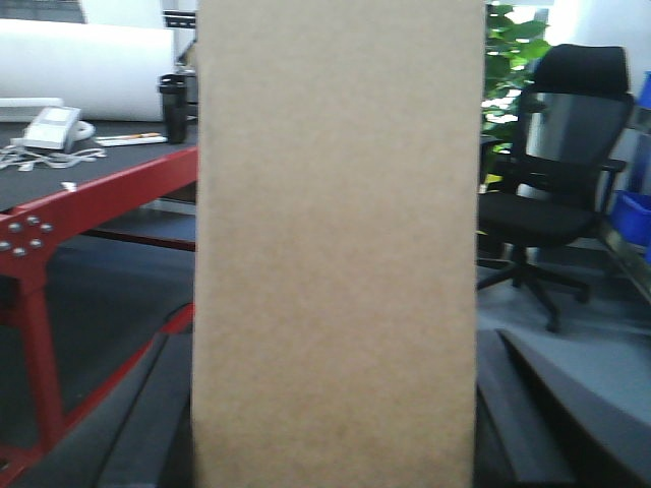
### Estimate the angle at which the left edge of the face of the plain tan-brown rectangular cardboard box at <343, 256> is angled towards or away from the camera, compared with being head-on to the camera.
3 degrees towards

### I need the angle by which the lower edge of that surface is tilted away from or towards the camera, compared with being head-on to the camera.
8 degrees away

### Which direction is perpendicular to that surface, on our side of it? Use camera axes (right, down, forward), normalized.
[0.01, 0.11, -0.99]

